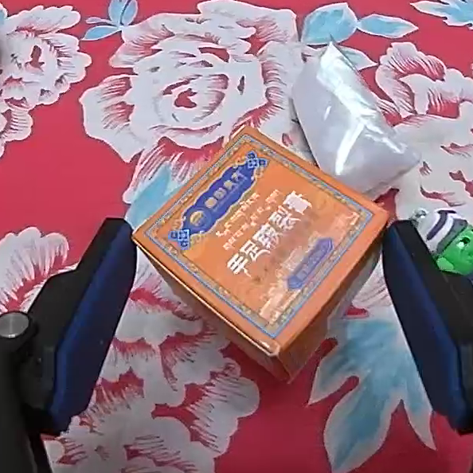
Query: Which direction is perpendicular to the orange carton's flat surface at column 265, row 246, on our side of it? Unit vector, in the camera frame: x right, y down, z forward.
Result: (-0.11, -0.42, -0.90)
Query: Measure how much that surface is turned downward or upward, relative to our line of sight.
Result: 23° up.
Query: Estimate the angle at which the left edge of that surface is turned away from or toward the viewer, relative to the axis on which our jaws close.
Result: 4° away.
